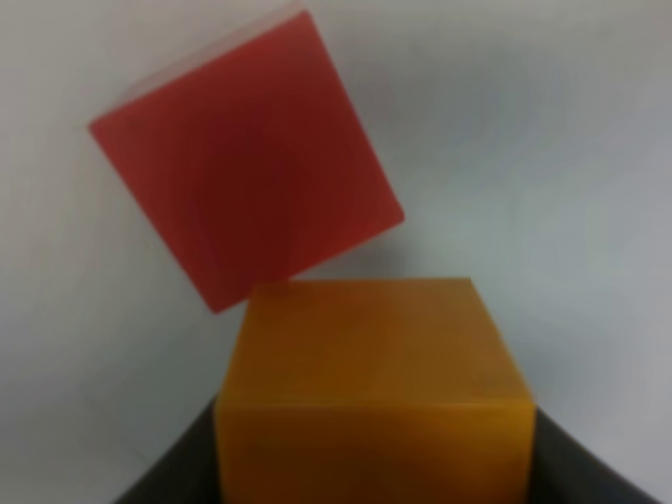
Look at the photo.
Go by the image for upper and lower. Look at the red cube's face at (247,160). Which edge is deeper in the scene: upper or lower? the lower edge
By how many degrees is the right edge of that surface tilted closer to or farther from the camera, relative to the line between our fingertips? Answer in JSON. {"direction": "farther", "degrees": 7}
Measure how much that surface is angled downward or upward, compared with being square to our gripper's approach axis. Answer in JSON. {"direction": "down", "degrees": 2}
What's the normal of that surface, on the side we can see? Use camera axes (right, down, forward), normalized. x=0.14, y=0.40, z=-0.90
